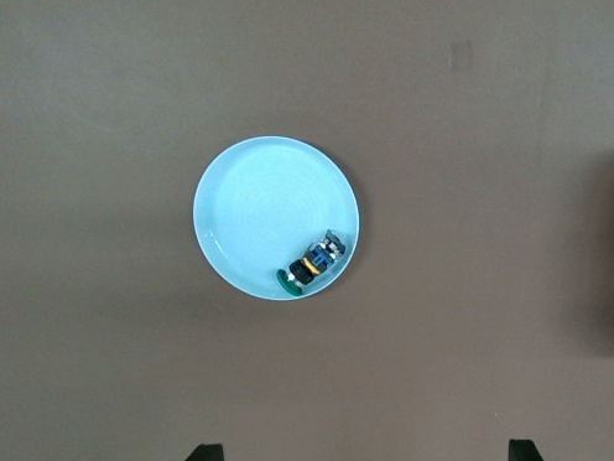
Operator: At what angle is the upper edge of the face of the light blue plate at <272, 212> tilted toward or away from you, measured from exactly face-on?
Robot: 9° toward
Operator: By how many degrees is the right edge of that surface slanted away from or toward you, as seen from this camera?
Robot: 15° toward
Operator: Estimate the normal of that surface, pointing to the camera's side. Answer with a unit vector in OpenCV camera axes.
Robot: x=-0.19, y=0.19, z=-0.96
